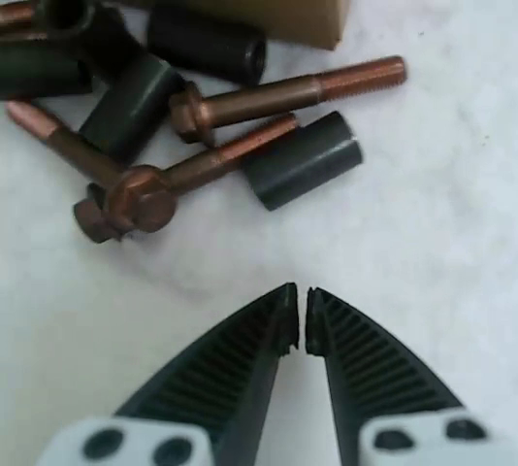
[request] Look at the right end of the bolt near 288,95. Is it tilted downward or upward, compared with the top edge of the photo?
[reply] Up.
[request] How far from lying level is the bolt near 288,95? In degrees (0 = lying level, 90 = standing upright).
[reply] 5°.
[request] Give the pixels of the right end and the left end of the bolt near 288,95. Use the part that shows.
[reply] 405,66 and 172,123
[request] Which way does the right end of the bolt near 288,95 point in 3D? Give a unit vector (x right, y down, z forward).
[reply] [0.96, -0.26, -0.06]
